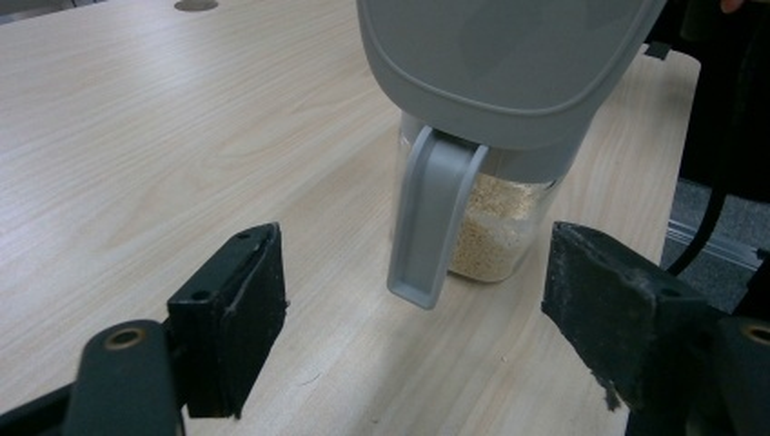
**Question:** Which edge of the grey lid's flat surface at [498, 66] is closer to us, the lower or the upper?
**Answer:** Upper.

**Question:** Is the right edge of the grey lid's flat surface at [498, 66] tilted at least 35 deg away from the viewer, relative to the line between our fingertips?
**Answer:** No.

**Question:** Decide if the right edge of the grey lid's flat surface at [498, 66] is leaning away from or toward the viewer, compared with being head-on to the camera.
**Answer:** Toward.

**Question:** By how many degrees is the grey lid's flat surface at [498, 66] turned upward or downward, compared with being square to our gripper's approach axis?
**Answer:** 20 deg down.

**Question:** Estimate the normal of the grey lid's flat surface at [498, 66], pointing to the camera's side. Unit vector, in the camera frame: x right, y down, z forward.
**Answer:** x=-0.45, y=0.55, z=-0.71

